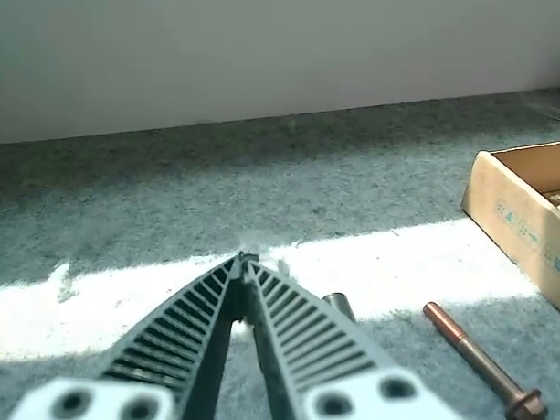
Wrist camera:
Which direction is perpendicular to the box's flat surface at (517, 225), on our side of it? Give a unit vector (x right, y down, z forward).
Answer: x=-0.97, y=0.16, z=-0.17
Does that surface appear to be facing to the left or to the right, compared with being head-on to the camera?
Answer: left
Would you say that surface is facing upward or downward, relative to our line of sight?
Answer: down
